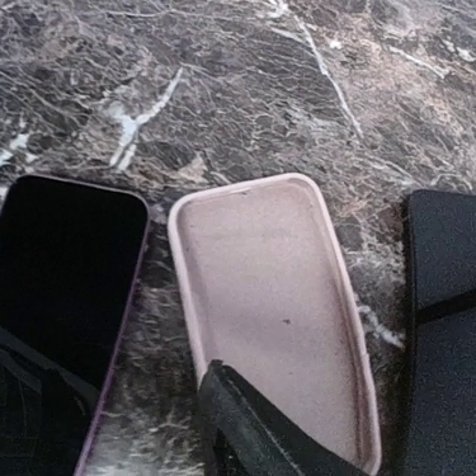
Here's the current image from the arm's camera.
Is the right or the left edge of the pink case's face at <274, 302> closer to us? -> The left edge
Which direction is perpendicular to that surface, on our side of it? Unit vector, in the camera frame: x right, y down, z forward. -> (0.22, -0.27, -0.94)
